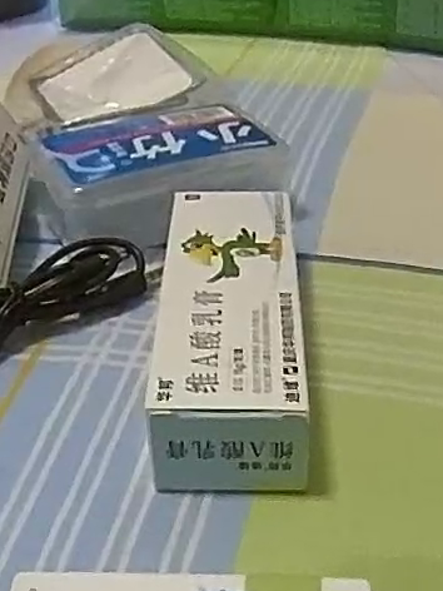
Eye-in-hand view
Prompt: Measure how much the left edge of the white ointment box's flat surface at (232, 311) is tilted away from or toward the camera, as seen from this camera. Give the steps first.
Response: Normal (right, down, forward): [-0.02, -0.86, -0.51]
Result: Away by 1°

